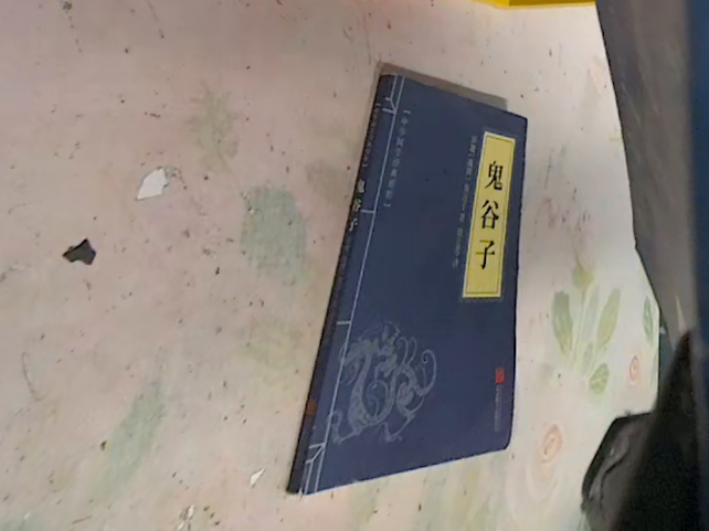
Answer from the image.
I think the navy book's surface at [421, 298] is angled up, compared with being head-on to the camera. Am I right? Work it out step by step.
Normal (right, down, forward): [0.71, 0.13, -0.69]
Result: Nope.
